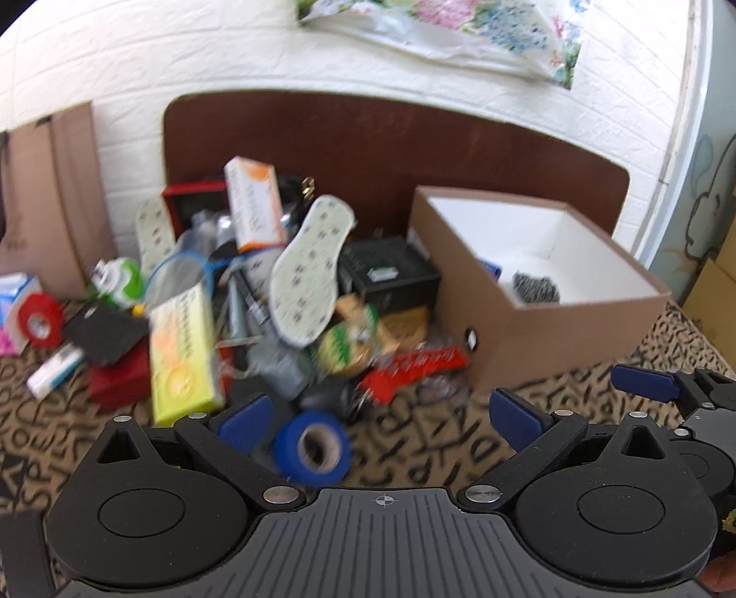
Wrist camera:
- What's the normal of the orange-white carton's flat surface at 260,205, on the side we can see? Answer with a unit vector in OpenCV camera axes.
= [0.85, -0.24, -0.48]
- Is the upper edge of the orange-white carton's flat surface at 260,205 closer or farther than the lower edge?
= farther
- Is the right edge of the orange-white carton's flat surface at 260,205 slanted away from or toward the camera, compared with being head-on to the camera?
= away
